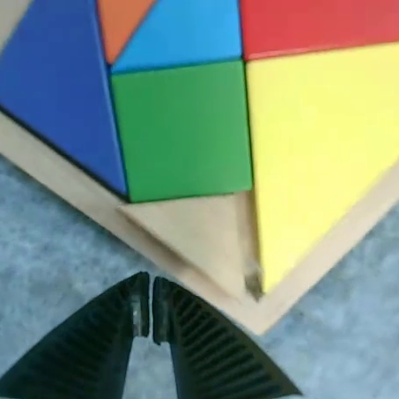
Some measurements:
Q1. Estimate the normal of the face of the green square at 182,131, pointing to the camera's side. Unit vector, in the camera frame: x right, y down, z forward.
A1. (0.04, 0.29, -0.96)

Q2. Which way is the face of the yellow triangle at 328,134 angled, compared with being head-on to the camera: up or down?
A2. down

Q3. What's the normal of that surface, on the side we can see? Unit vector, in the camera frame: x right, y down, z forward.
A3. (0.06, 0.30, -0.95)

